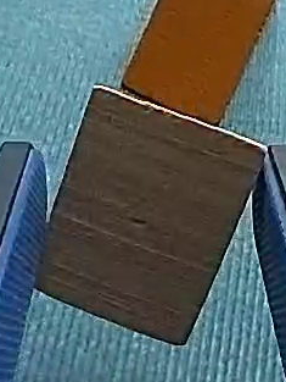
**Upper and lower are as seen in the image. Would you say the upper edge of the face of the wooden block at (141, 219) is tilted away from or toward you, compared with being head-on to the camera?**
toward me

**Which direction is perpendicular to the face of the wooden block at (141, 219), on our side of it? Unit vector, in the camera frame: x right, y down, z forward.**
x=-0.19, y=0.29, z=-0.94

